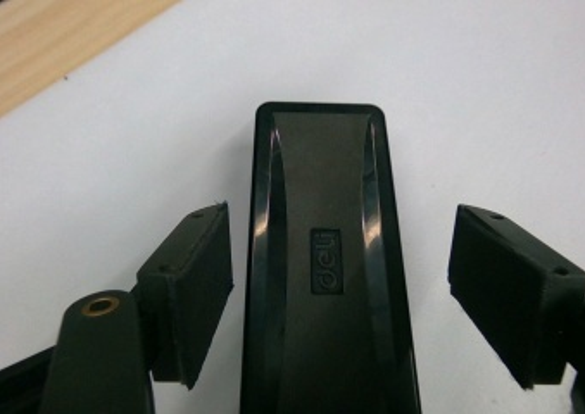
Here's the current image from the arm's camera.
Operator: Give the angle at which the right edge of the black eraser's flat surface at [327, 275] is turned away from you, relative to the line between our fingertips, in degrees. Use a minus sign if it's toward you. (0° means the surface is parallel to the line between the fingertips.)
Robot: 3
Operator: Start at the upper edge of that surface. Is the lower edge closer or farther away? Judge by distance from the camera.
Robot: closer
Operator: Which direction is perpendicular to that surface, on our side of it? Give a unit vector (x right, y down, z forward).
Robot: (0.01, -0.40, -0.92)
